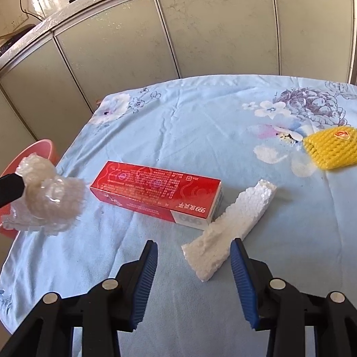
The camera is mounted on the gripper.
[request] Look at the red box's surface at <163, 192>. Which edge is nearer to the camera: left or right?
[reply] Right
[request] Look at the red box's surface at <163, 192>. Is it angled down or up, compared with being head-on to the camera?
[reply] Up
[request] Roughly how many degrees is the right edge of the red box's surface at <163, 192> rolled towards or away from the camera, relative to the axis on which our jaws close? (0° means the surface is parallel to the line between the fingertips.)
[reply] Towards by 11°
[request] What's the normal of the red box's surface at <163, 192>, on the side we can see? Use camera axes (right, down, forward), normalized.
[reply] x=-0.24, y=-0.60, z=-0.77
